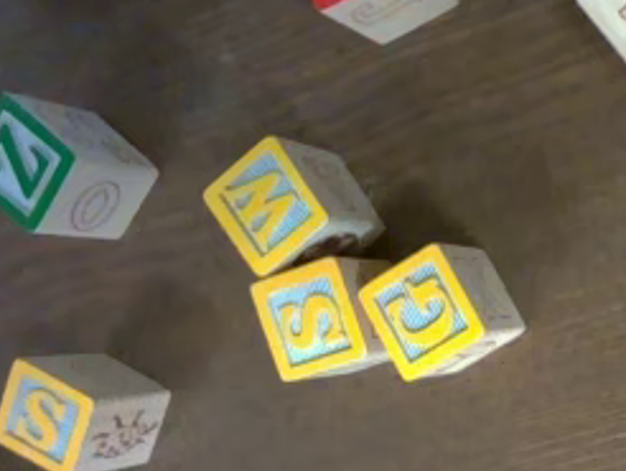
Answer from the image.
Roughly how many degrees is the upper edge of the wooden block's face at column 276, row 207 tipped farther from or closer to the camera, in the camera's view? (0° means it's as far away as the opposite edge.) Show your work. Normal (right, down, forward): x=-0.57, y=-0.07, z=-0.82
Result: farther by 7°
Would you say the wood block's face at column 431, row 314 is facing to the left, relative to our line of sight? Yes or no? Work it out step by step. Normal (right, down, forward): x=-0.56, y=-0.05, z=-0.83
Result: yes
